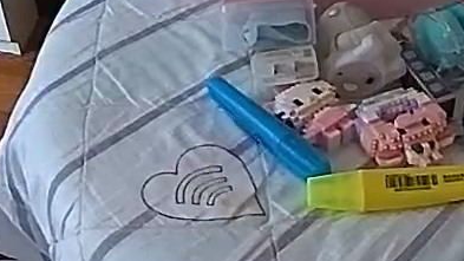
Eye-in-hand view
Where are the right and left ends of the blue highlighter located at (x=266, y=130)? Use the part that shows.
(x=325, y=177) and (x=208, y=80)

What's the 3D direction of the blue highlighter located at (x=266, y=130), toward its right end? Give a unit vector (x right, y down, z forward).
x=0.60, y=0.58, z=-0.55

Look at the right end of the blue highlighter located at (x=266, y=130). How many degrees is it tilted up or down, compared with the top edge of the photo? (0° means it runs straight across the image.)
40 degrees down

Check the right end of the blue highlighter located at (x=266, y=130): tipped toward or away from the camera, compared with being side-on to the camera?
toward

